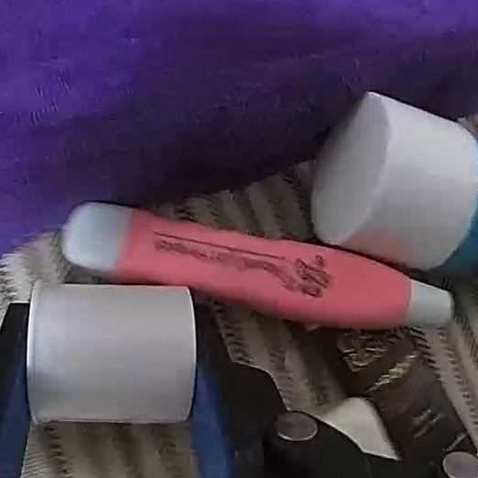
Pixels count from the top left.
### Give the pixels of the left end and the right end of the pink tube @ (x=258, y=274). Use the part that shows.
(x=63, y=228) and (x=452, y=315)

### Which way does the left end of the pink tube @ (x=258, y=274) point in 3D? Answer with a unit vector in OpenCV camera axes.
(-0.98, -0.22, 0.00)

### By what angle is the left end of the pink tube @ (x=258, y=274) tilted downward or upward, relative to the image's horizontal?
Up by 13°.

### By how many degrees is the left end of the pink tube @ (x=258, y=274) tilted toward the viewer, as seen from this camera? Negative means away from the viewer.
3

